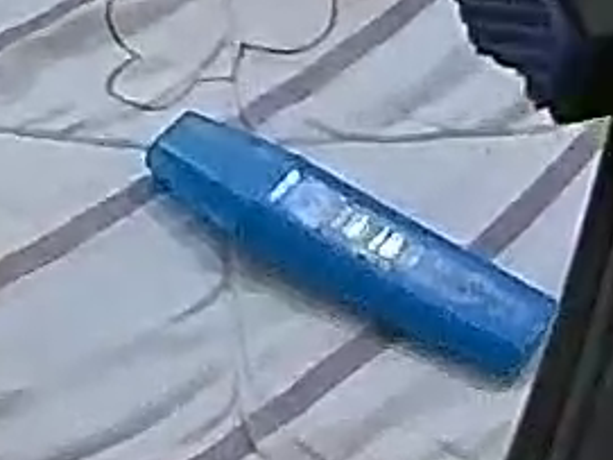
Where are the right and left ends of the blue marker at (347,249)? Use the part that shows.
(544,347) and (155,137)
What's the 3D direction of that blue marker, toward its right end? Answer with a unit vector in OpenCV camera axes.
x=0.82, y=0.53, z=-0.19
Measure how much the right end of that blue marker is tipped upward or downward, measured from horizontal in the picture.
28° downward
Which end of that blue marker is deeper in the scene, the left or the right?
the left end
